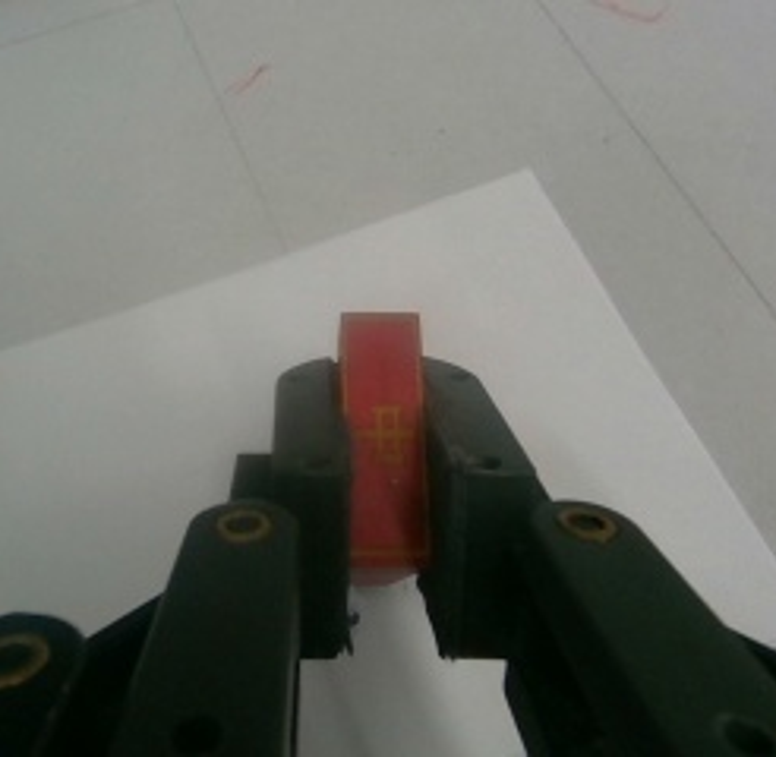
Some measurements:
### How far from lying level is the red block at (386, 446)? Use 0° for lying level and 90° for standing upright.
2 deg

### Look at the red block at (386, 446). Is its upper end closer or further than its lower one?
further

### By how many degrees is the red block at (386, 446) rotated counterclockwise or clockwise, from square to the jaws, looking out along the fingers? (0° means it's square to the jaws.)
1 deg counterclockwise

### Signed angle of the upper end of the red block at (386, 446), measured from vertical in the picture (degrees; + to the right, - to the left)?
-3

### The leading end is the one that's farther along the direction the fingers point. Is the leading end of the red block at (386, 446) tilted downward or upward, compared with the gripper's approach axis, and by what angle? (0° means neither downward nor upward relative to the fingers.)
50 deg upward

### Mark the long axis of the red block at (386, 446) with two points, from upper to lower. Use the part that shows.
(378, 312) and (393, 585)

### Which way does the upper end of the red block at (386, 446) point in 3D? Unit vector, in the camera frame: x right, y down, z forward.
x=-0.05, y=-0.93, z=0.37

